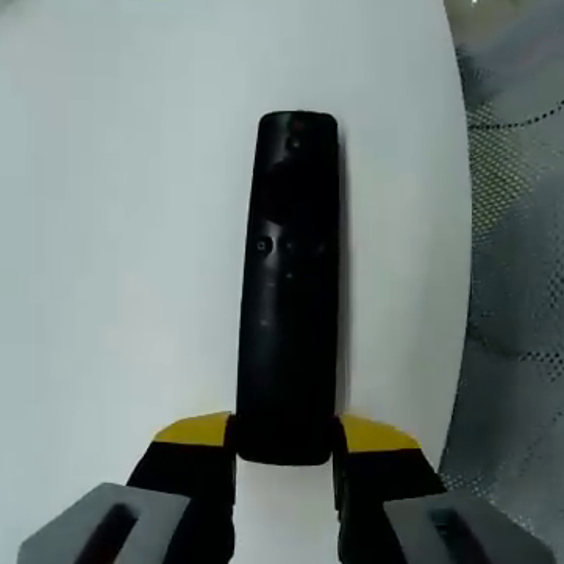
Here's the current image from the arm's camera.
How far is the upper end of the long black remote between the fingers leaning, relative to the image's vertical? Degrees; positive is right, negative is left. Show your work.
Ends: upper (x=302, y=111); lower (x=281, y=464)
Result: 3
